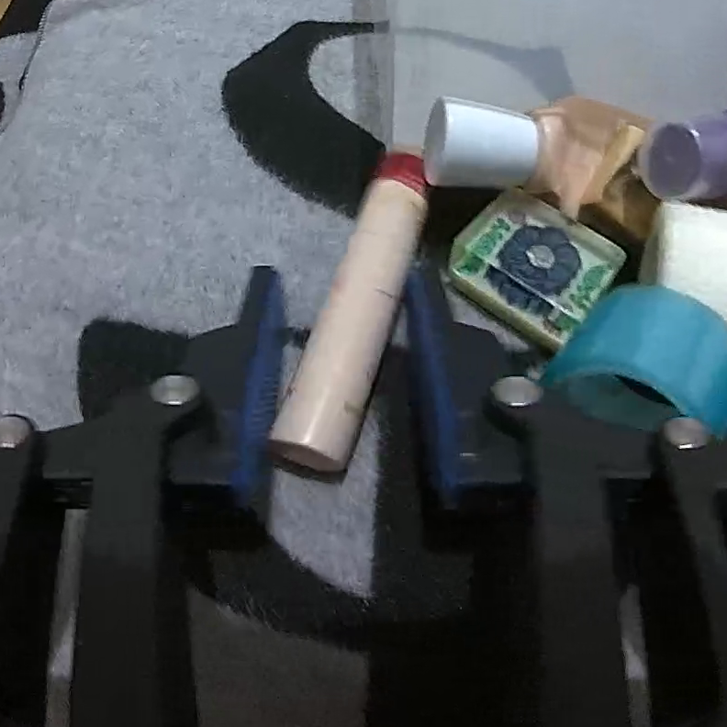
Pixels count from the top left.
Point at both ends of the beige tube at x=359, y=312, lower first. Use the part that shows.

x=303, y=466 and x=411, y=155

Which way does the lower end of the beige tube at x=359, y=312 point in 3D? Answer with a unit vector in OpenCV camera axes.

(-0.28, 0.88, -0.38)

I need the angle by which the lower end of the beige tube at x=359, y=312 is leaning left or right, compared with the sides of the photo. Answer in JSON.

{"direction": "left", "degrees": 19}

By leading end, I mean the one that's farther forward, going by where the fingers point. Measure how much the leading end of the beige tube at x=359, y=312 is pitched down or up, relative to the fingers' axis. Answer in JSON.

{"direction": "up", "degrees": 29}

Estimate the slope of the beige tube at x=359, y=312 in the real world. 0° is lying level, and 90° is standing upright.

1°.

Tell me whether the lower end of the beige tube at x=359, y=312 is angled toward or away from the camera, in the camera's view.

Toward.

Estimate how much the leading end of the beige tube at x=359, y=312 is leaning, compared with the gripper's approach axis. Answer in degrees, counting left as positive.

-20

